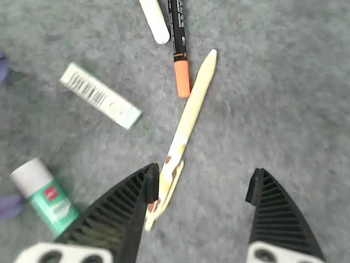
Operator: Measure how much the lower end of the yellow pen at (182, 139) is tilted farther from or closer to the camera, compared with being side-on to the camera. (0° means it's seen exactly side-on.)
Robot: 6 deg farther
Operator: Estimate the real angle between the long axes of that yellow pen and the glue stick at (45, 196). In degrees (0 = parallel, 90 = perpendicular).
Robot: 54 deg
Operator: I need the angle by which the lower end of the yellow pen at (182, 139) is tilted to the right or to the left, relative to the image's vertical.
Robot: 19 deg left
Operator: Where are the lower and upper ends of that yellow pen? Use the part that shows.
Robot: (150, 232) and (213, 49)
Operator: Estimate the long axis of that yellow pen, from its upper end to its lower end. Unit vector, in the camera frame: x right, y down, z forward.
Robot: (-0.32, 0.94, 0.07)
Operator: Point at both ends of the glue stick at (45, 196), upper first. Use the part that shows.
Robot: (22, 165) and (67, 227)
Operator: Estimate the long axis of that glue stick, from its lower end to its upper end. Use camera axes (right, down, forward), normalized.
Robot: (-0.58, -0.82, -0.01)
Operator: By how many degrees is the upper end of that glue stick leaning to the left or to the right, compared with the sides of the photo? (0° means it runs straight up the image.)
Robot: 36 deg left
